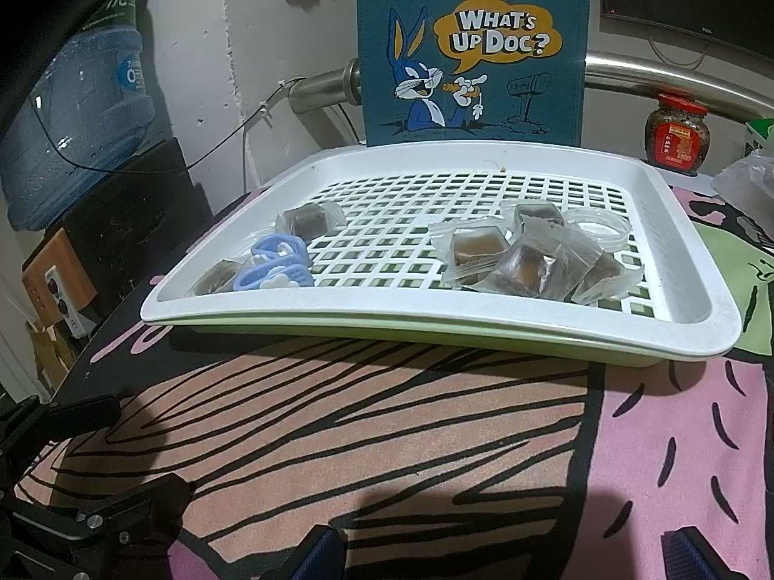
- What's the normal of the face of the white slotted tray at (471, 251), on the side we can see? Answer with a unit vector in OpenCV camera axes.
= x=-0.15, y=-0.88, z=-0.44
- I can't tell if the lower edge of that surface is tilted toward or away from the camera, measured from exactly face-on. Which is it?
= Toward
